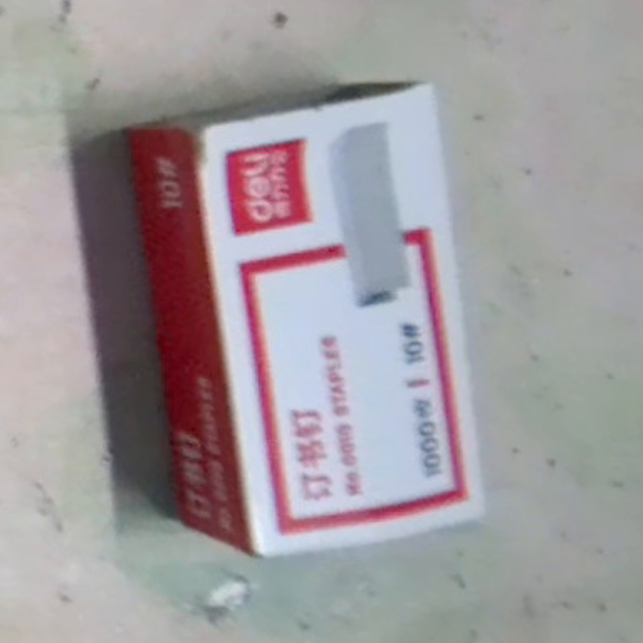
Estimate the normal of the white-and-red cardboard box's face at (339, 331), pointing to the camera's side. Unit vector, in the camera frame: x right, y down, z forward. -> [0.70, 0.10, -0.70]
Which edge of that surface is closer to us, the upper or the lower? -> The upper edge
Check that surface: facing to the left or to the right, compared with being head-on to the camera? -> To the right
